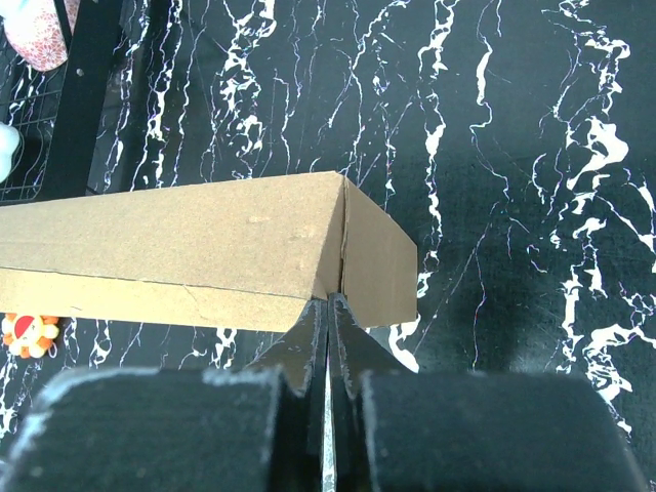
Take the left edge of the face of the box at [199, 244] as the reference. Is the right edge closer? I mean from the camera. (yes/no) yes
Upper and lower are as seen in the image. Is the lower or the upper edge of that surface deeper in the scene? the upper edge
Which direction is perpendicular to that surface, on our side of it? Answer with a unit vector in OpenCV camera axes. [-0.26, -0.63, -0.73]
